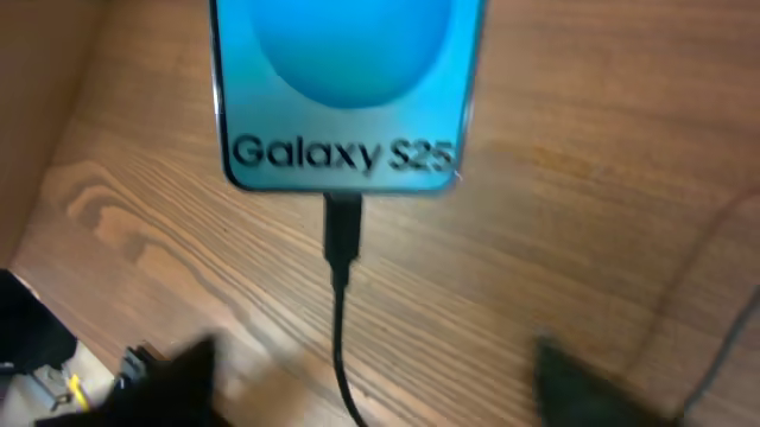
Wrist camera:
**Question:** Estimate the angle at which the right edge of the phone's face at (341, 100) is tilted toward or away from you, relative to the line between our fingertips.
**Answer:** away from me by 9°

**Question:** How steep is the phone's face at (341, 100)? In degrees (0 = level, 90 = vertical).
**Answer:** 46°

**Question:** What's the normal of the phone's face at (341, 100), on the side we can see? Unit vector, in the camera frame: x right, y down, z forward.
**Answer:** [0.15, 0.36, -0.92]

